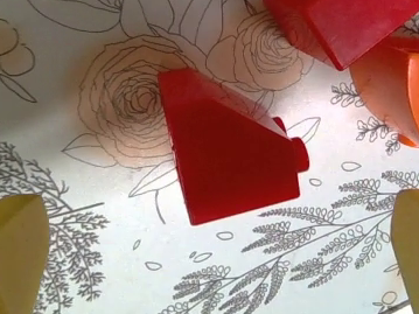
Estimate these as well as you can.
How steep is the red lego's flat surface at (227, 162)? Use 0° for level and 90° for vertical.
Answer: 7°
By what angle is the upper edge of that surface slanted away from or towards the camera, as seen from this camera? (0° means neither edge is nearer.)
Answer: Towards by 19°
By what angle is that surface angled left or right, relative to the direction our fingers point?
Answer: Right by 9°
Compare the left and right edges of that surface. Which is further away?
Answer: Right
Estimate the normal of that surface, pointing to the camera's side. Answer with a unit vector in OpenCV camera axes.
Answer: (0.13, 0.31, -0.94)
